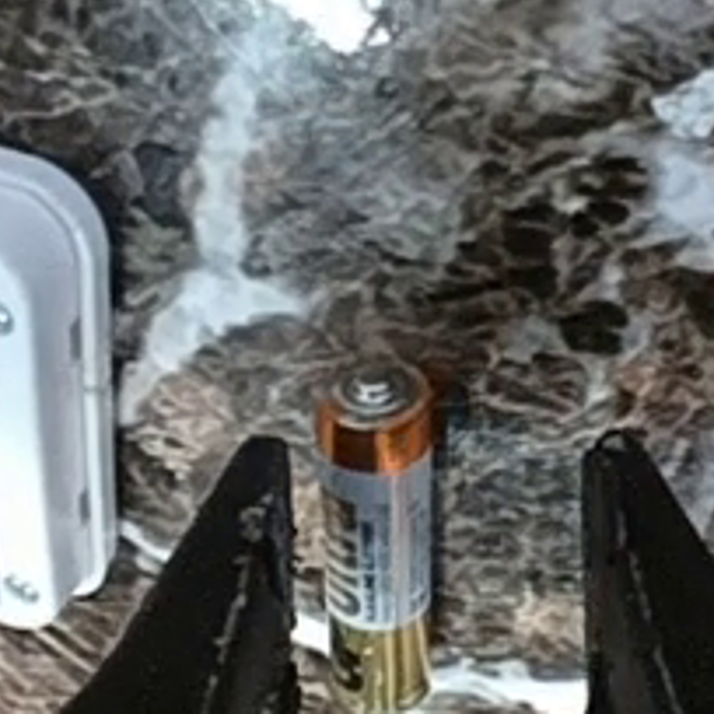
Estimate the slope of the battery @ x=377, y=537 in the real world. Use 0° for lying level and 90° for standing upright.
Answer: 2°
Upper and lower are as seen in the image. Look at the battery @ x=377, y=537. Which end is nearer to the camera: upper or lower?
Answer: upper
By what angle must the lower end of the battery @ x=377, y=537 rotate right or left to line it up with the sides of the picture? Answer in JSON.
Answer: {"turn": "left", "degrees": 1}
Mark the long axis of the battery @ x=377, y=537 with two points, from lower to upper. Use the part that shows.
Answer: x=380, y=712 and x=375, y=362
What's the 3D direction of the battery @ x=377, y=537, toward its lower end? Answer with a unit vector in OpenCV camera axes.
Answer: [0.01, 0.77, 0.63]
